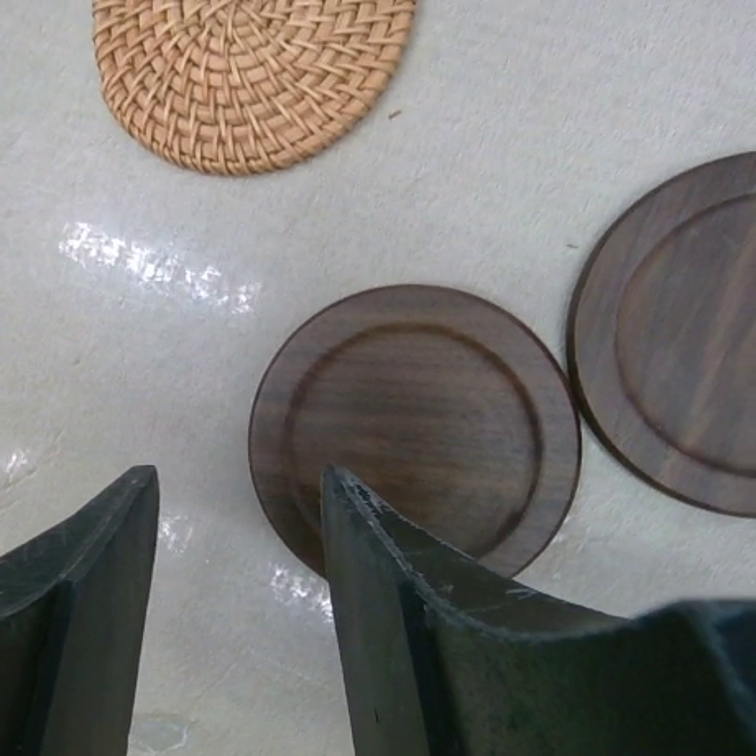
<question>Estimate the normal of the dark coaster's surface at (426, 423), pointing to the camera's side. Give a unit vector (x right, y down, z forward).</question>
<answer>[-0.06, 0.01, -1.00]</answer>
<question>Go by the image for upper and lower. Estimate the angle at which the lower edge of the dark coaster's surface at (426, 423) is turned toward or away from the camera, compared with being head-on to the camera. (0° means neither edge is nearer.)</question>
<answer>Away by 4 deg</answer>
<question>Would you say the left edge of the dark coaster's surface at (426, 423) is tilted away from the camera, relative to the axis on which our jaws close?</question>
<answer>Yes</answer>
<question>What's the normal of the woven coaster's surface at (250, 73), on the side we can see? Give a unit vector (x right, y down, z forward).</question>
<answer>[-0.06, 0.02, -1.00]</answer>
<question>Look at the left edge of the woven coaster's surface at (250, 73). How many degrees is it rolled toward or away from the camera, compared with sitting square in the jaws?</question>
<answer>Away by 15 deg</answer>
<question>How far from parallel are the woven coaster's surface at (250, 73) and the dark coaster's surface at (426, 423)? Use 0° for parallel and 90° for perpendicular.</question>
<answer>0 deg</answer>
